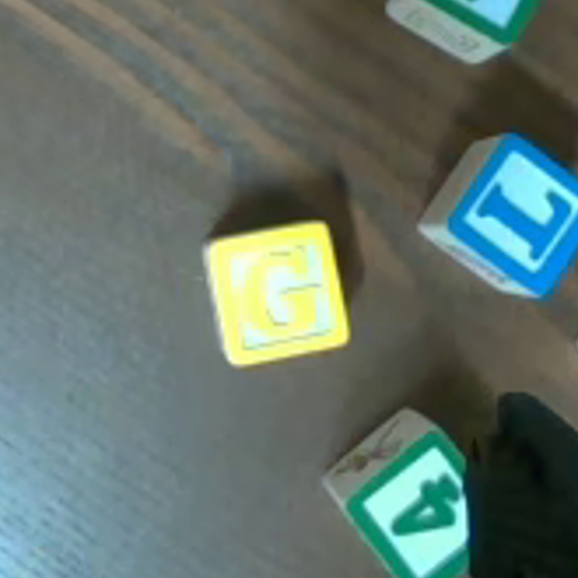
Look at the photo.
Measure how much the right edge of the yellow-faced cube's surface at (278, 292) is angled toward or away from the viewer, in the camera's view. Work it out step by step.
Normal (right, down, forward): x=0.12, y=0.06, z=-0.99
Result: 6° away
